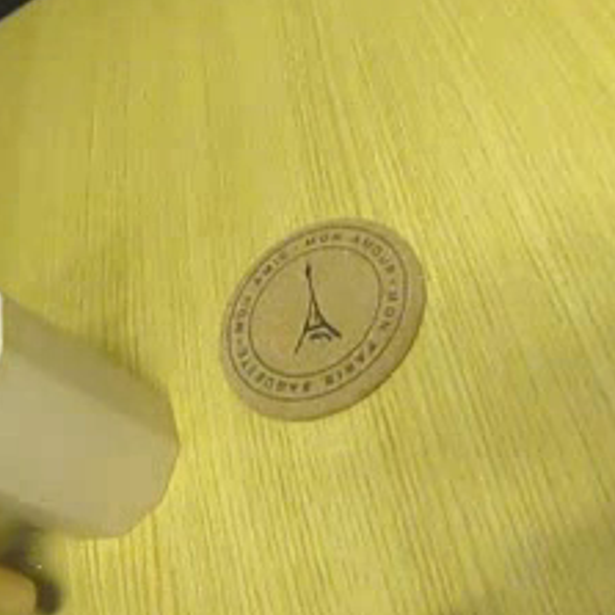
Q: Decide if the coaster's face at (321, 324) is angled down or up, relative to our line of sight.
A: up
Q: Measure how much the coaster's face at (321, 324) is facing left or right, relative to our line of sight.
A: left by 33°
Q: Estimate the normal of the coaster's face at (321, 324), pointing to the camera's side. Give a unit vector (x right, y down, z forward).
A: [-0.50, -0.47, -0.73]
